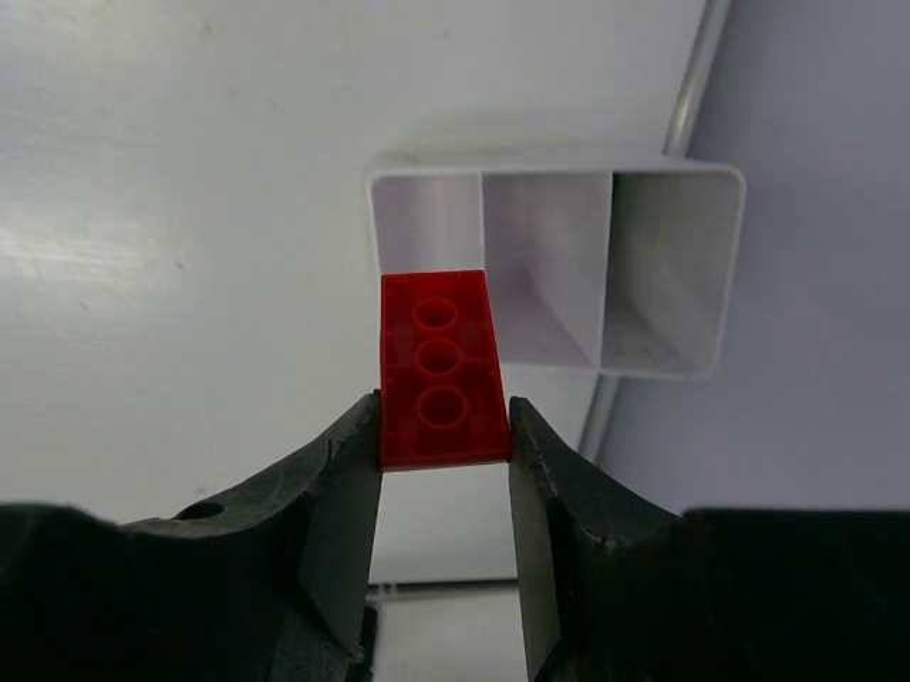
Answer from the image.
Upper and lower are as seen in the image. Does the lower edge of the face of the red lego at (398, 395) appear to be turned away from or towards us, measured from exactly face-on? Towards us.
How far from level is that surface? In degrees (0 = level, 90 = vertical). 66°.
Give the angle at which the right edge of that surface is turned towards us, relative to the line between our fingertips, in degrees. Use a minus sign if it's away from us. -3
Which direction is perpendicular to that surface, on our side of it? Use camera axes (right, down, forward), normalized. (0.03, -0.67, -0.74)
